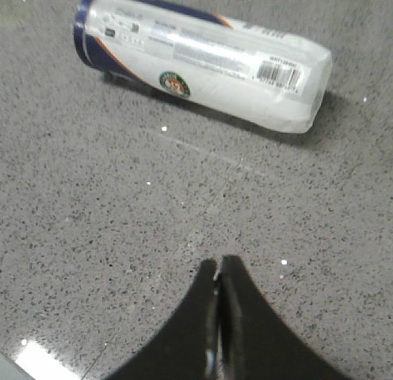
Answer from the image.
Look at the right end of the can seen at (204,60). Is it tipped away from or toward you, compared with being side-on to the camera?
toward me
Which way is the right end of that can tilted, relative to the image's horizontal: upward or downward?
downward
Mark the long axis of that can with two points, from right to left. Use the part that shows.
(324,94) and (74,22)
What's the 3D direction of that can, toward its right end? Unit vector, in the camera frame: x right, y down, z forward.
[0.90, 0.33, -0.27]
